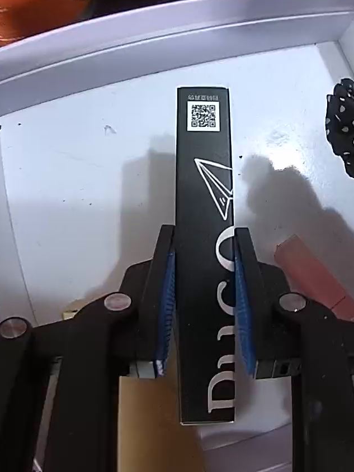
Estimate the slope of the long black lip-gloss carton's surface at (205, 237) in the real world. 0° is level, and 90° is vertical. 3°
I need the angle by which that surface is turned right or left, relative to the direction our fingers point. 2° right
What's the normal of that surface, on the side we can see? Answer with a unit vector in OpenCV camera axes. (-0.02, 0.05, -1.00)
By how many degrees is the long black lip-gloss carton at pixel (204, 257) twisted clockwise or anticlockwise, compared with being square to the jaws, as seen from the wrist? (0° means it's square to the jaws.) 1° anticlockwise
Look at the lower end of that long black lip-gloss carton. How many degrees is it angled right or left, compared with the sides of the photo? 0°
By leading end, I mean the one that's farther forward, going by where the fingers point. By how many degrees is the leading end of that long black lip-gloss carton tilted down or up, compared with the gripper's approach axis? 62° up
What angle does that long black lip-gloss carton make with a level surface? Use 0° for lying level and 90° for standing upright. 2°
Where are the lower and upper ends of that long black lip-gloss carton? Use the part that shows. (205, 424) and (202, 86)
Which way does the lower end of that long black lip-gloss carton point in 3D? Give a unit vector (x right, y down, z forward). (0.00, 1.00, 0.04)
